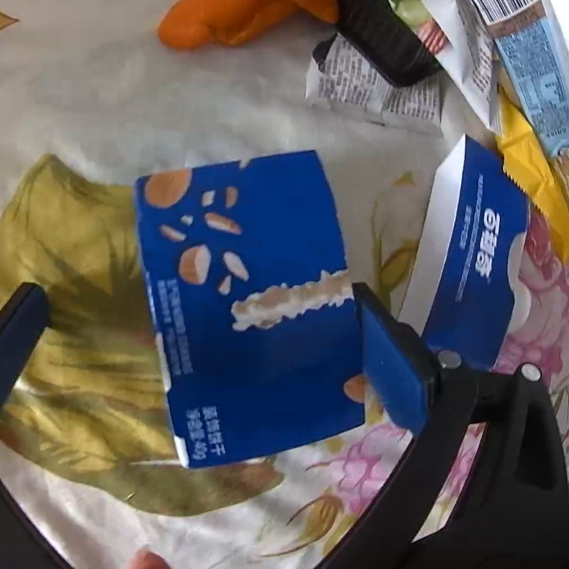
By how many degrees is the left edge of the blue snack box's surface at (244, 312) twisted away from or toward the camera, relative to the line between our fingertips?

2 degrees toward

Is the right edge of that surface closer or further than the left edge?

Further

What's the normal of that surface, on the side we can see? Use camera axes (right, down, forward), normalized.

[0.30, -0.02, -0.95]

